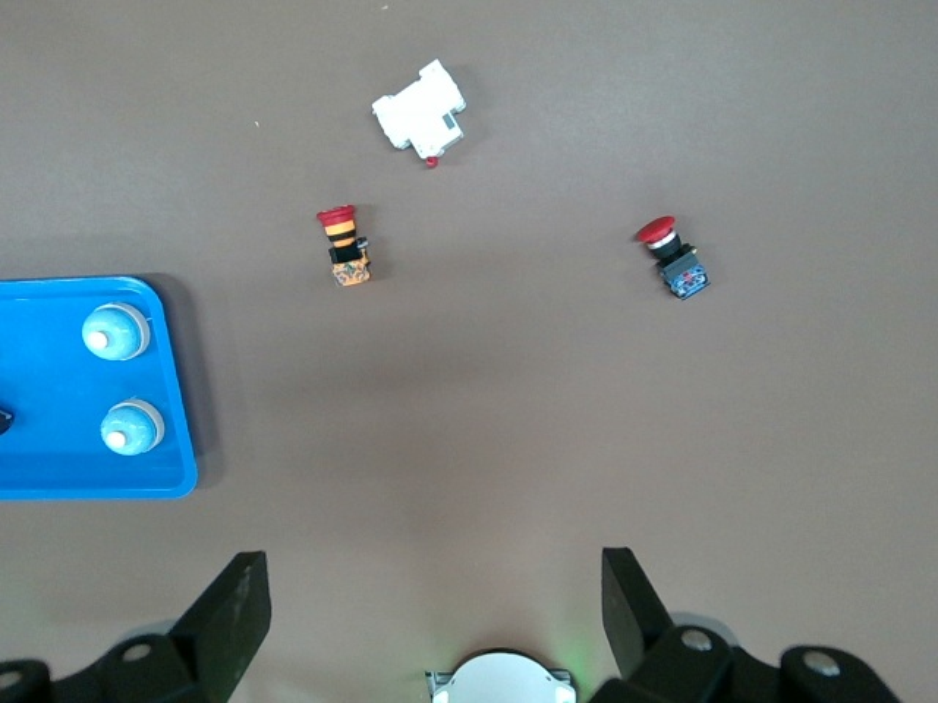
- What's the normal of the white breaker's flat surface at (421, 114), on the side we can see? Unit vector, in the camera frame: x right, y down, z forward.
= x=-0.08, y=0.30, z=-0.95
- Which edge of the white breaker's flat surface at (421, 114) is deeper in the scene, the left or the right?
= left
